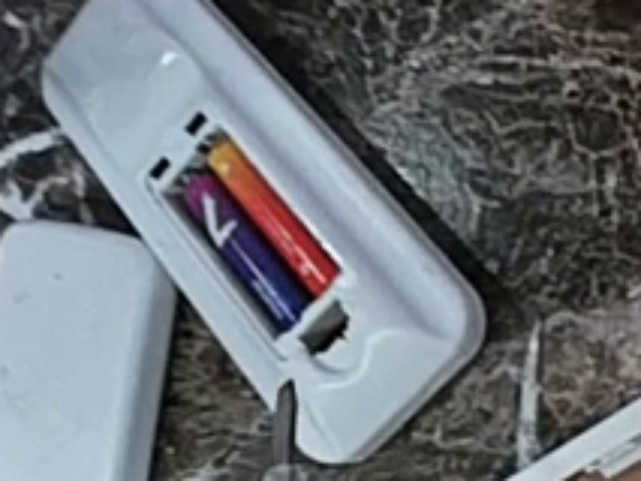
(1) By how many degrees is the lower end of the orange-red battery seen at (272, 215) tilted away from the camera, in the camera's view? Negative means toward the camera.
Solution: -27
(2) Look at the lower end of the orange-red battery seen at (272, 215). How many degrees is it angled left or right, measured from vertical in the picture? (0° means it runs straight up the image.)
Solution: 39° right
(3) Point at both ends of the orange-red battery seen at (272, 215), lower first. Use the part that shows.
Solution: (329, 286) and (214, 145)
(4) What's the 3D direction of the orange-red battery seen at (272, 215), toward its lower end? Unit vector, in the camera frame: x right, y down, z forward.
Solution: [0.58, 0.70, -0.41]
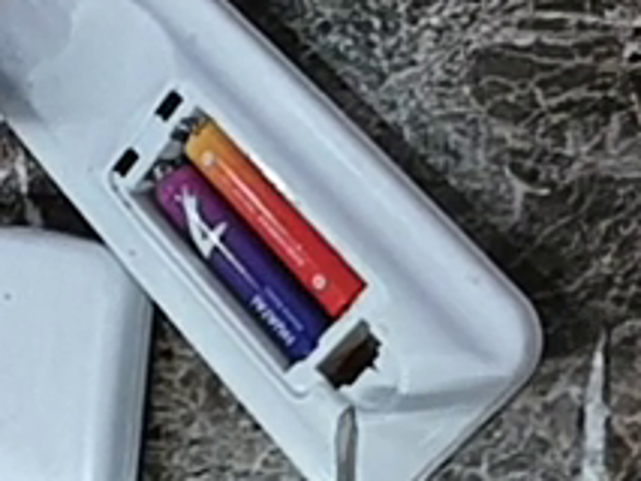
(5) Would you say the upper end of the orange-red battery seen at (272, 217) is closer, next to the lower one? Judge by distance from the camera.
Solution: no
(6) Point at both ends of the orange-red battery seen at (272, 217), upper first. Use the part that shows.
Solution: (192, 131) and (352, 304)
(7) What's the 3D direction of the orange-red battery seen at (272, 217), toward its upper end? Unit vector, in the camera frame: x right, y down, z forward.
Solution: [-0.64, -0.69, 0.32]
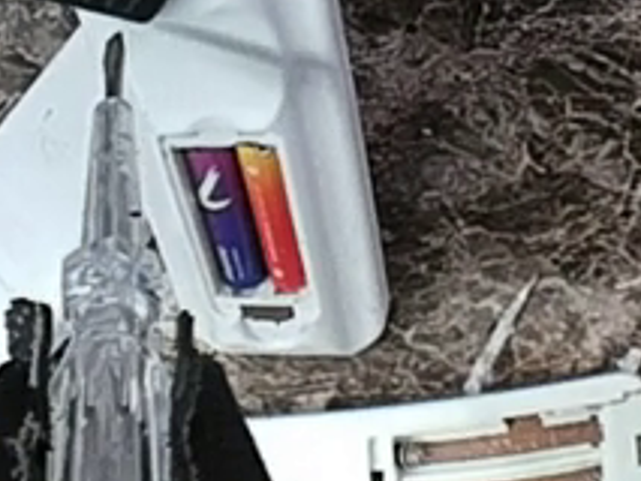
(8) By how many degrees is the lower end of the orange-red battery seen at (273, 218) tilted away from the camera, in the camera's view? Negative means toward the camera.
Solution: 41
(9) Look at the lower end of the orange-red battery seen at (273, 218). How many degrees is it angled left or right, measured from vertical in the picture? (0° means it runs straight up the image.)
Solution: 14° right
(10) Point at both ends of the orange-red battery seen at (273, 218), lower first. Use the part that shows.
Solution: (292, 294) and (254, 142)
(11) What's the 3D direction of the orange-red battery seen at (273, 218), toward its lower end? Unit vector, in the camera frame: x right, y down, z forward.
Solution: [0.16, 0.72, 0.67]
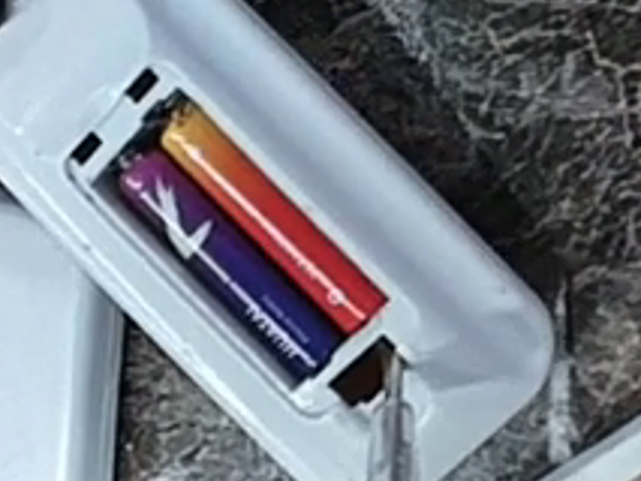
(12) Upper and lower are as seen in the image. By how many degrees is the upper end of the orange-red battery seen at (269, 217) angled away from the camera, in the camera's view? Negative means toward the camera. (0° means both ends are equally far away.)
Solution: 3
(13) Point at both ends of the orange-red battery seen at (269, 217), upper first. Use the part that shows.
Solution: (170, 114) and (367, 320)
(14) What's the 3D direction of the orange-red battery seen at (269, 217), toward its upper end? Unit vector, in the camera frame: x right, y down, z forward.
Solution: [-0.69, -0.72, 0.01]
